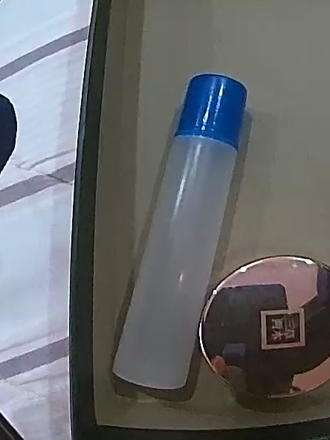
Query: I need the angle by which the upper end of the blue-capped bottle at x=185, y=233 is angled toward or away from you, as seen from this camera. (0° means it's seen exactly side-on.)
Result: 4 degrees away from me
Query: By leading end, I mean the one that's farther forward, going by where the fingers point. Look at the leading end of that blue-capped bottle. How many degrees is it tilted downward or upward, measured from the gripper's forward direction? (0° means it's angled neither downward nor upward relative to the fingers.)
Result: 37 degrees upward
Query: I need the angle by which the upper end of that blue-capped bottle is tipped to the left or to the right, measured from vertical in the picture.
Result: 14 degrees to the right
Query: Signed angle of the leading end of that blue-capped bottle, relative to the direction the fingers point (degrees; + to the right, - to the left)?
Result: 15
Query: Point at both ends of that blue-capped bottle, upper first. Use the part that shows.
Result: x=221, y=75 and x=145, y=387
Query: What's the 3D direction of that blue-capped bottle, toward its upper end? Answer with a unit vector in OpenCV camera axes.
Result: (0.24, -0.97, 0.08)
